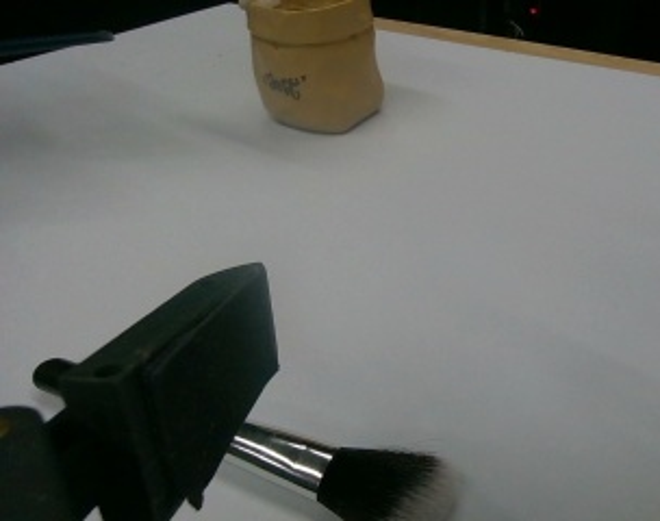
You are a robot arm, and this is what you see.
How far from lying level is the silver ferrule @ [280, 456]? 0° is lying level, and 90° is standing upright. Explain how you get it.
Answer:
Ends: right [326, 473]; left [233, 440]
Axis, left to right (right, down, forward): [0.78, 0.11, -0.61]
Up: [-0.20, -0.75, -0.63]
Result: 8°
